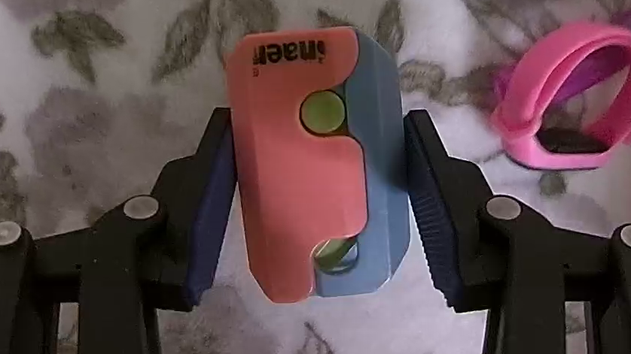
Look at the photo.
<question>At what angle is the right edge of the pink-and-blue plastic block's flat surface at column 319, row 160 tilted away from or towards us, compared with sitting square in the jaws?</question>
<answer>3° away.</answer>
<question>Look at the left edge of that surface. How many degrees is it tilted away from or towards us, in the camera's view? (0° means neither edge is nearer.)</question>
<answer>4° towards.</answer>
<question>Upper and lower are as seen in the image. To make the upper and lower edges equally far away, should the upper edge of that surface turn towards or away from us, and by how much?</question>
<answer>Turn it 13° away from us.</answer>
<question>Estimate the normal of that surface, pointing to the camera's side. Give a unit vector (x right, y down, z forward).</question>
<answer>[0.06, 0.26, -0.96]</answer>
